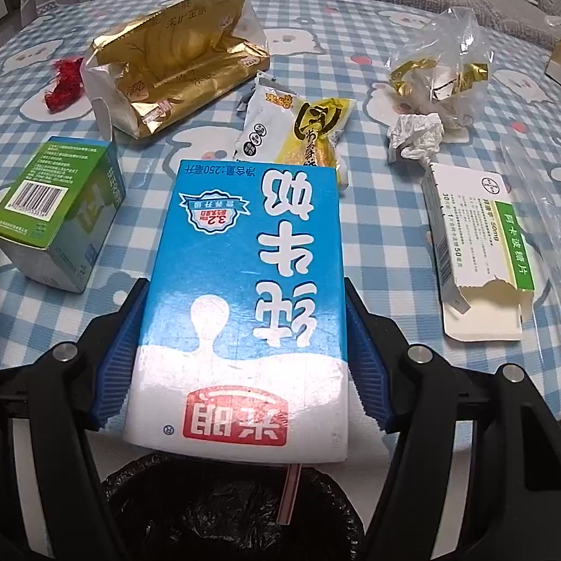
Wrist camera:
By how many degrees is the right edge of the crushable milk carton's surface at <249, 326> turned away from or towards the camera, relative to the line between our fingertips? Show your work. Normal (right, down, forward): (0.07, -0.41, -0.91)
Line between the fingertips: (0.99, -0.01, 0.10)
Result: 1° towards the camera.
